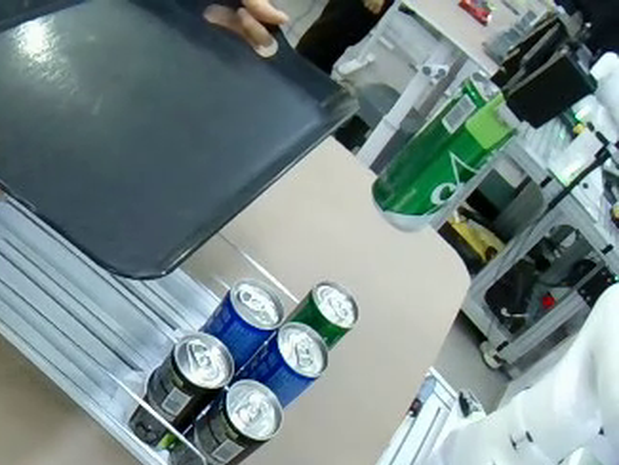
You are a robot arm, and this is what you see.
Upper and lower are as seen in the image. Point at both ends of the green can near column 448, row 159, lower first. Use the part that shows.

column 389, row 222 and column 504, row 96

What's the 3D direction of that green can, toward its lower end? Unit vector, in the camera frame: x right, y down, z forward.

[-0.56, 0.64, 0.53]

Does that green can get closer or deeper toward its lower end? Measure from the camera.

Deeper

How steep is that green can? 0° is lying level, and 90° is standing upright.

87°

